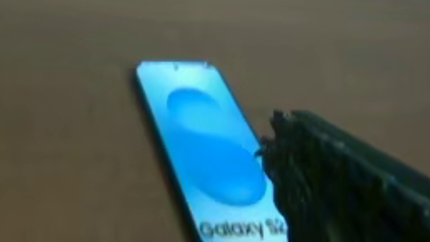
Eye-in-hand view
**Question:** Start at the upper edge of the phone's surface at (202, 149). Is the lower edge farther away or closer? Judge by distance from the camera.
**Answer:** closer

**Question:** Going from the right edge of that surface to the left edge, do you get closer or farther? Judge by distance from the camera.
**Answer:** closer

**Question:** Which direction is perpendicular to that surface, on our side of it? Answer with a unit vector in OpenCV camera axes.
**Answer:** x=0.32, y=-0.67, z=-0.67

